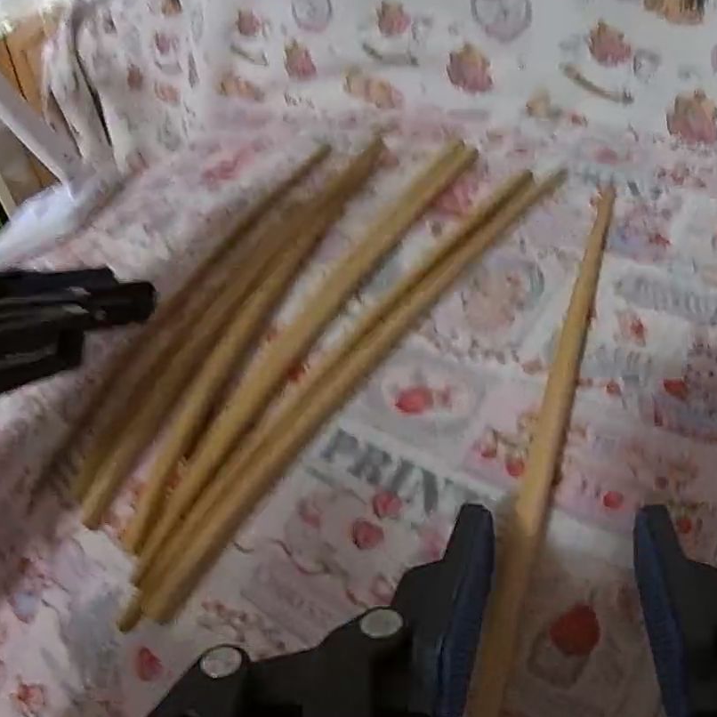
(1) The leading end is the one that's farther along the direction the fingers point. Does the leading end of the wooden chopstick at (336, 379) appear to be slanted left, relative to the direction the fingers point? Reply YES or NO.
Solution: NO
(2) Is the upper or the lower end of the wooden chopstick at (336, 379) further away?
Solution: the upper end
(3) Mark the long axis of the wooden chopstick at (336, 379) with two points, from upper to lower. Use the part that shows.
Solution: (556, 167) and (147, 613)
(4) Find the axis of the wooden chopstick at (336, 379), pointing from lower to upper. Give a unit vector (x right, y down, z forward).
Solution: [0.64, -0.66, 0.38]
